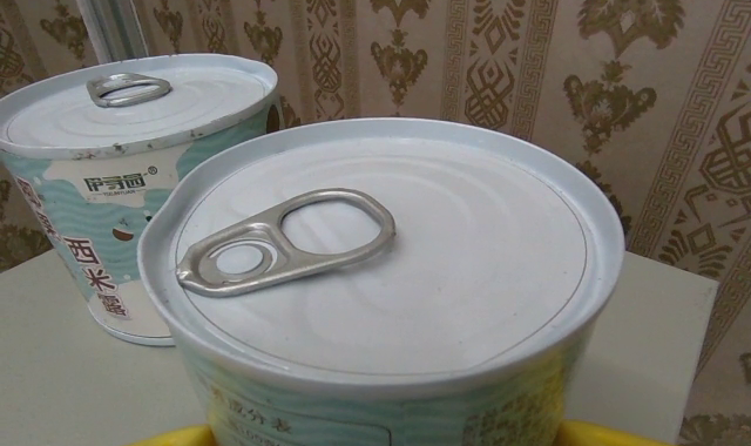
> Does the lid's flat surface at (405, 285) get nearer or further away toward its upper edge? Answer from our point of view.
Further away.
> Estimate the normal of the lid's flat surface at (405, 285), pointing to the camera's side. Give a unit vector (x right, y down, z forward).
[-0.03, -0.83, -0.56]
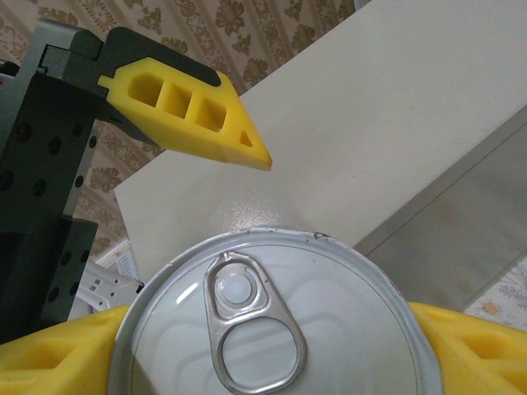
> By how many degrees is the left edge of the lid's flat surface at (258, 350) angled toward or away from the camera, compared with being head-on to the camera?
5° away from the camera.
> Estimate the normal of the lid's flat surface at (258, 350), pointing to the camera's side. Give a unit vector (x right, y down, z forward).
[-0.08, -0.15, -0.99]
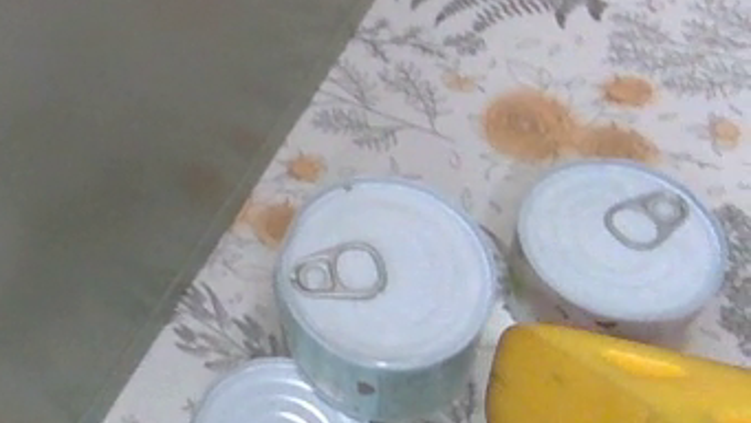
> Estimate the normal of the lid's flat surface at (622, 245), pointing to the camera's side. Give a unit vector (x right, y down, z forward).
[0.02, -0.48, -0.88]
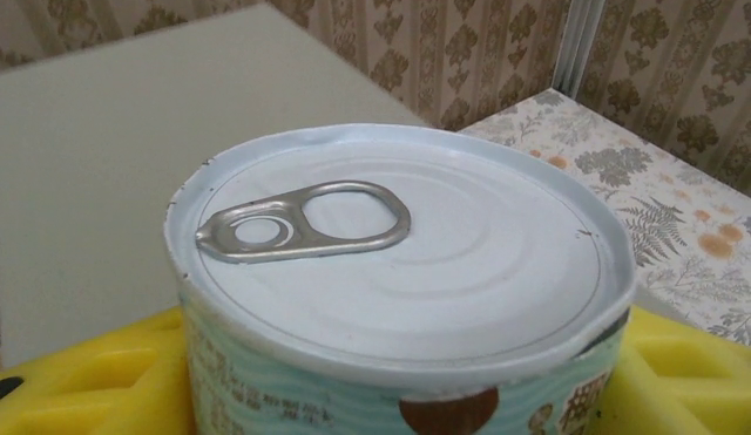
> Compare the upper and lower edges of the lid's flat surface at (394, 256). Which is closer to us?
The lower edge.
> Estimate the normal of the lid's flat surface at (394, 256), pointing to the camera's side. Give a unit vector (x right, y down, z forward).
[0.06, -0.82, -0.57]
